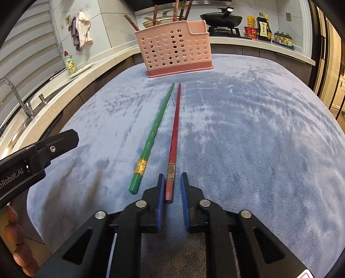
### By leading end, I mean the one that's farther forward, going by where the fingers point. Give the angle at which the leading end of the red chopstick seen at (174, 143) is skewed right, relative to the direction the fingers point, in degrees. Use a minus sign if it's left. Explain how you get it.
Ends: upper (180, 83); lower (167, 203)
Axis, lower to upper (right, down, forward): x=0.08, y=-0.72, z=0.69
Fingers: x=0.00, y=-0.21, z=0.98
Result: 5

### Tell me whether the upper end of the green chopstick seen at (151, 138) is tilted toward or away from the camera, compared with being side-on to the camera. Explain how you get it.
Ends: upper (173, 83); lower (132, 193)
Axis, lower to upper (right, down, forward): x=0.17, y=-0.73, z=0.66
Result: Away from the camera.

